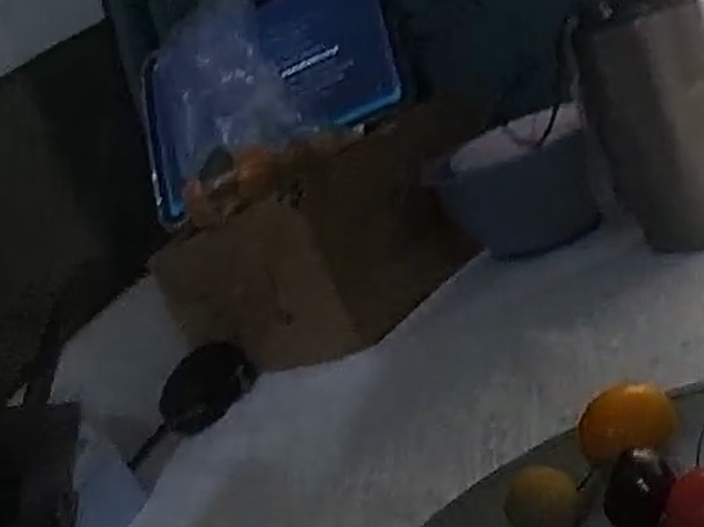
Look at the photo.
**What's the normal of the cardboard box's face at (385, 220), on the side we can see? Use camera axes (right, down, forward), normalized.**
x=0.62, y=-0.14, z=-0.77

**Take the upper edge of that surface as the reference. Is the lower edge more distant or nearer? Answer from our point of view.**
nearer

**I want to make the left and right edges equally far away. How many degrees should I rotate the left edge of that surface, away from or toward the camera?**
turn it 41° away from the camera

